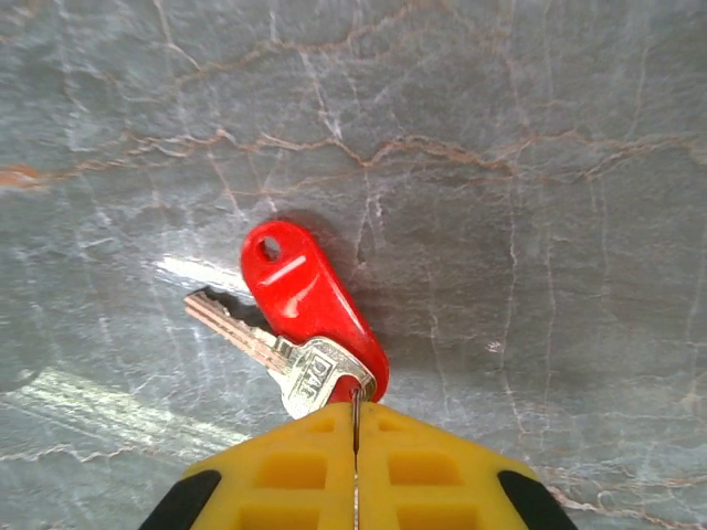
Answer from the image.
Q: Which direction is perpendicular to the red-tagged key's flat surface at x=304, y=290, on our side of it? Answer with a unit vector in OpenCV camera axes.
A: (-0.20, 0.19, -0.96)
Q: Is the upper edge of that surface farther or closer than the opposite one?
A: Closer.
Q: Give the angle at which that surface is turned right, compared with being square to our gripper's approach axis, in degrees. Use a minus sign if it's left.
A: -11
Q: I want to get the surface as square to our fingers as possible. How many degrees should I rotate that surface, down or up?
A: Turn it 15° down.
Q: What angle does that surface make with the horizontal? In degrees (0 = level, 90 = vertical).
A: 8°.
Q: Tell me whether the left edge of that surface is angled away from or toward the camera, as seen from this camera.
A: Away from the camera.
